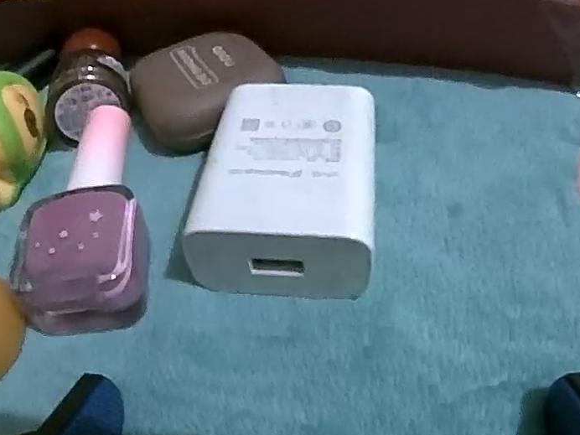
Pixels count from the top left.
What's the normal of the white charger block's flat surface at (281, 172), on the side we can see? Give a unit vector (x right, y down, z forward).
[-0.06, -0.64, -0.76]
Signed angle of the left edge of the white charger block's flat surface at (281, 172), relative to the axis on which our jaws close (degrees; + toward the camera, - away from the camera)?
0
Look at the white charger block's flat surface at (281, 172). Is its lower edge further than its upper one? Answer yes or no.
no
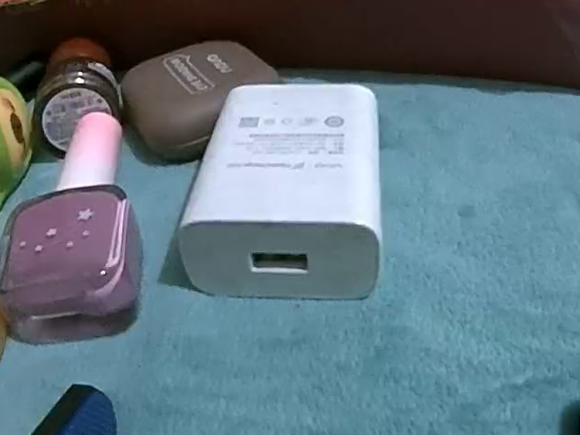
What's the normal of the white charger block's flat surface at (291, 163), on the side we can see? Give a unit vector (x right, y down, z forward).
[-0.07, -0.72, -0.69]
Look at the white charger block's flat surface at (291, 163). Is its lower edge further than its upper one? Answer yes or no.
no
